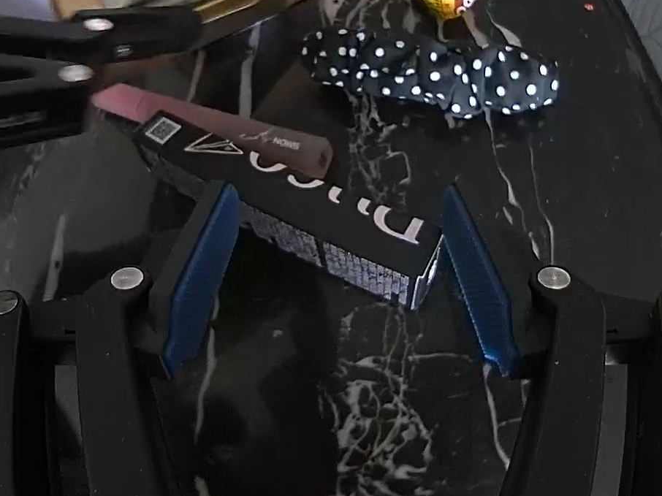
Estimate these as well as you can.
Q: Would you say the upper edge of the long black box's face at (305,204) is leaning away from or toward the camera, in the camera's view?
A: Away.
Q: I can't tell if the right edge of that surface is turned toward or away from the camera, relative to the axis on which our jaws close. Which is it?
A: Toward.
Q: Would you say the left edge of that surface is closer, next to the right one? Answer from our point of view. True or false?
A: False.
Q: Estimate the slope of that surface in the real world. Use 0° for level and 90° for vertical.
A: 2 deg.
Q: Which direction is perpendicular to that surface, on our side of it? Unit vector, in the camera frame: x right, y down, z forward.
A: (-0.17, -0.29, -0.94)
